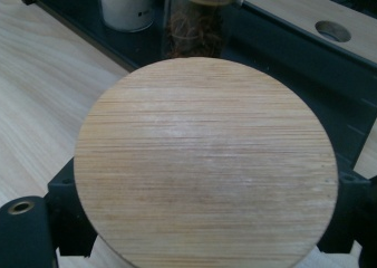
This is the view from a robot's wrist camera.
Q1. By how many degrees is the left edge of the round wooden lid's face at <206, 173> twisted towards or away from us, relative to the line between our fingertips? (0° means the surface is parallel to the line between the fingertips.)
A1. 0°.

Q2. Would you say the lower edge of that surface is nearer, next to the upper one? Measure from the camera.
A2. Yes.

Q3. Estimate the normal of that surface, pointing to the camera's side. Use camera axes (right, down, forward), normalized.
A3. [0.07, -0.50, -0.87]

